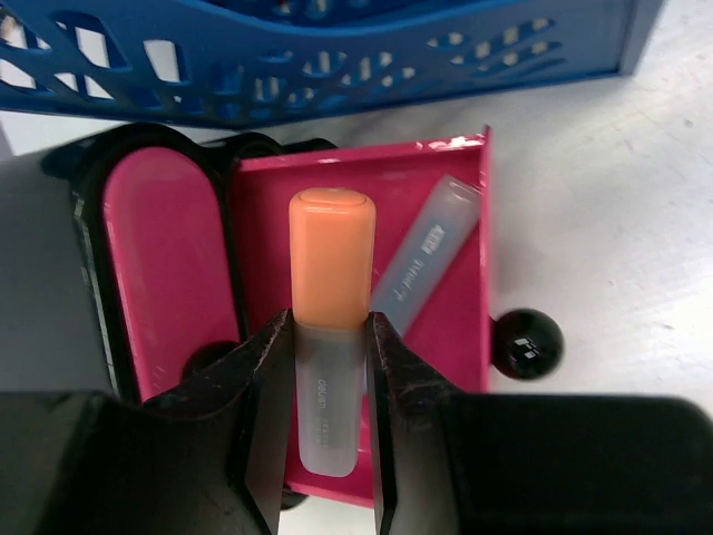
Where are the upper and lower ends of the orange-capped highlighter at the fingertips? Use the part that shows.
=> (x=335, y=188) and (x=327, y=476)
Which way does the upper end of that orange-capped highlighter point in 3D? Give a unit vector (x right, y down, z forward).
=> x=0.05, y=-0.88, z=-0.48
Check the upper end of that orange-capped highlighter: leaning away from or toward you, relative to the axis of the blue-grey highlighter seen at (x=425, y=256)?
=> toward
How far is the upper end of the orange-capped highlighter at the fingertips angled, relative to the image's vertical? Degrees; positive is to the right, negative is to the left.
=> 1
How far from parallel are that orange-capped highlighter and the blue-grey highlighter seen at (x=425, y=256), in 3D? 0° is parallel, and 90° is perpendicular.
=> 24°
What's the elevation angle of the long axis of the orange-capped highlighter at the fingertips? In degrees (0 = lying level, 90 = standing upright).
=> 13°
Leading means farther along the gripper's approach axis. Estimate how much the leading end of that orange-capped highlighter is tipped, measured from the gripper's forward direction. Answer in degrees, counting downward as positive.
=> -68
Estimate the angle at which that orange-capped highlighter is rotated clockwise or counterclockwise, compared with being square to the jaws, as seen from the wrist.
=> 3° CW
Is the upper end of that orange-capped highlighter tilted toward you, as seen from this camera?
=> yes
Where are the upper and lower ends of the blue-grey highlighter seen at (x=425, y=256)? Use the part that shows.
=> (x=467, y=184) and (x=384, y=326)
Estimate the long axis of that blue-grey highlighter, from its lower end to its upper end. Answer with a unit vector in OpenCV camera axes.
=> x=0.44, y=-0.83, z=-0.35
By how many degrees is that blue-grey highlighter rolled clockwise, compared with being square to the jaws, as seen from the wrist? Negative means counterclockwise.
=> 28
